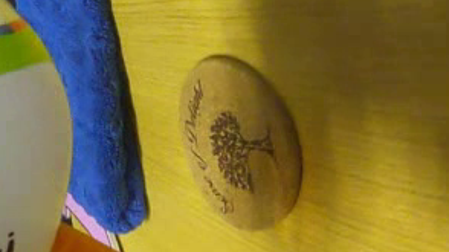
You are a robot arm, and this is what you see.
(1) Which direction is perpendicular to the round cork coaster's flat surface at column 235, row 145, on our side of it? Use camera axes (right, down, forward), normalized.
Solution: [-0.78, 0.34, -0.53]
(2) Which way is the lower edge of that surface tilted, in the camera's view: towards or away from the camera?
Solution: Away.
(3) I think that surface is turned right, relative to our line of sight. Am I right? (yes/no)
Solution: No.
